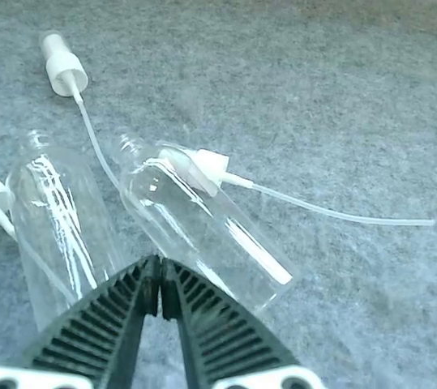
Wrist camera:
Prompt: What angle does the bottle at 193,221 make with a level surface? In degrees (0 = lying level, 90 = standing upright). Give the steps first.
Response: Ends: left 110,149; right 279,297
Axis, right to left (right, down, forward): x=-0.76, y=-0.63, z=0.17
Up: x=0.17, y=-0.52, z=-0.84
Result: 3 deg

